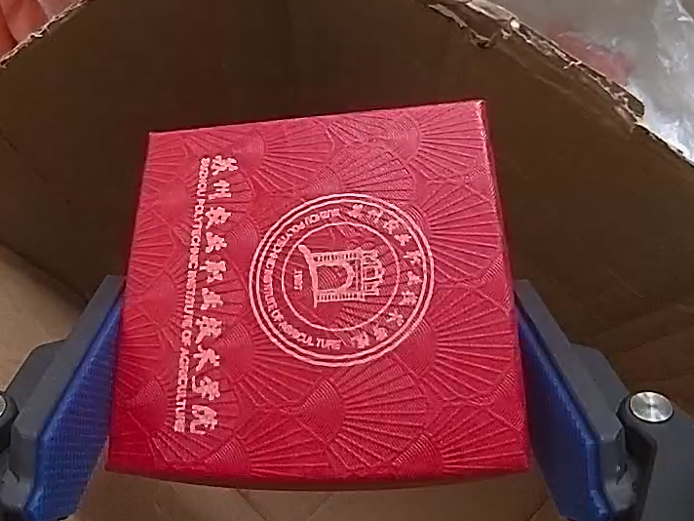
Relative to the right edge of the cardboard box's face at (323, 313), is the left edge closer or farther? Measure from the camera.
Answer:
Farther.
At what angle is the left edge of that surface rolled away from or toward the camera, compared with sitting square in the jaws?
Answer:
10 degrees away from the camera.
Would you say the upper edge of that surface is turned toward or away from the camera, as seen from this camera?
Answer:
Away from the camera.
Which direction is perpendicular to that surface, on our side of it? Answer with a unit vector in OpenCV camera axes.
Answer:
[-0.12, -0.33, -0.93]
